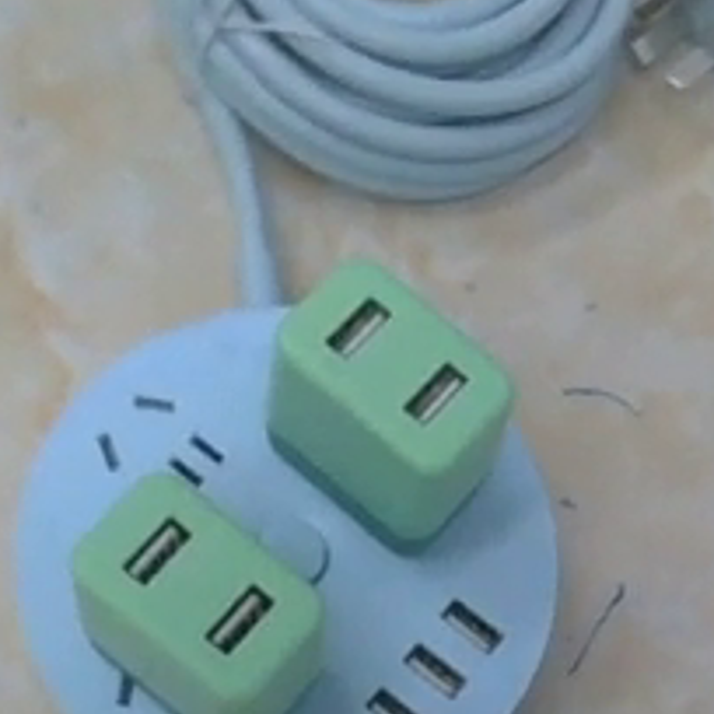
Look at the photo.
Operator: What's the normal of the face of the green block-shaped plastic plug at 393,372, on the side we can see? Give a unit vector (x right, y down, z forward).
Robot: x=0.05, y=-0.41, z=-0.91
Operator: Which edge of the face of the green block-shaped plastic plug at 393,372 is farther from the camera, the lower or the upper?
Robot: the upper edge
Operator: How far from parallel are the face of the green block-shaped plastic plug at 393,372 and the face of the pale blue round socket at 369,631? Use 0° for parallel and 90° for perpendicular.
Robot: 3°
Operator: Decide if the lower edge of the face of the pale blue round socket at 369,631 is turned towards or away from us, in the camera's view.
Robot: towards us
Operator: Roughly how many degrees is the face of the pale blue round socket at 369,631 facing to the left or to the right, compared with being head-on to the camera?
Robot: to the right by 5°
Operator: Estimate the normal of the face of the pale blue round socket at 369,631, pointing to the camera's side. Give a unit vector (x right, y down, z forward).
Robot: x=0.08, y=-0.45, z=-0.89
